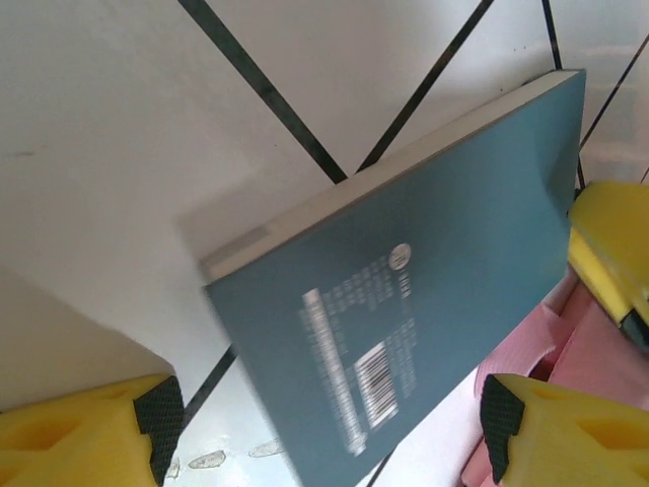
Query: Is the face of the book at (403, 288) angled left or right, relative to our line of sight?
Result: Right.
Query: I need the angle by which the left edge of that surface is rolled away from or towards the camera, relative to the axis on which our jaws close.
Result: Towards by 37 deg.
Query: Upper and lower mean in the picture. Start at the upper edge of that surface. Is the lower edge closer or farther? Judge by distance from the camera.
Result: Farther.
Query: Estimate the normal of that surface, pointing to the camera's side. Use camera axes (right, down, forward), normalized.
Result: [0.59, 0.29, -0.75]
